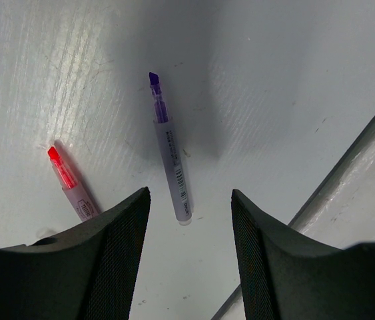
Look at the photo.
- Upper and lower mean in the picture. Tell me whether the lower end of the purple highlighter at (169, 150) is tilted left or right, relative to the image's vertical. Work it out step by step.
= Ends: lower (185, 225); upper (152, 72)
Result: Right
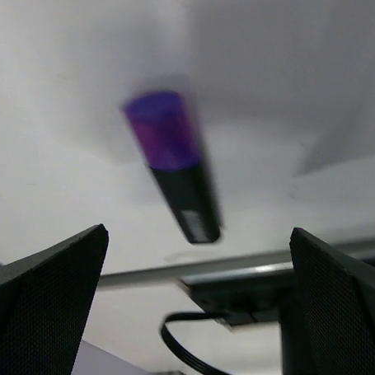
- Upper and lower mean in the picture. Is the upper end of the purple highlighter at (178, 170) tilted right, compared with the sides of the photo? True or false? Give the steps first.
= Ends: upper (148, 92); lower (206, 244)
Result: False
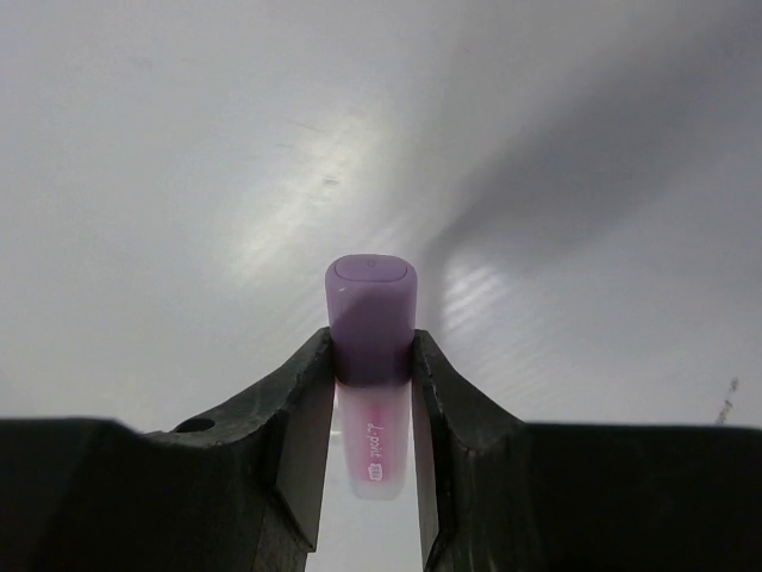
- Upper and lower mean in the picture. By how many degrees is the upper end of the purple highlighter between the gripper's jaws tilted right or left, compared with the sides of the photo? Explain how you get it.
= Ends: upper (369, 255); lower (378, 499)
Result: Left by 2 degrees
